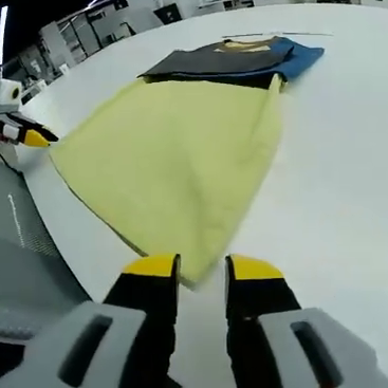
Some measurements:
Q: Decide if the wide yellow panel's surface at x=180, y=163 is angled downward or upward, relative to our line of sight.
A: upward
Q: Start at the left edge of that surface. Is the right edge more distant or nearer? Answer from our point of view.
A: nearer
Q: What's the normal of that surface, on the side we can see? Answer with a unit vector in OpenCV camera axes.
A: (-0.33, -0.59, -0.74)
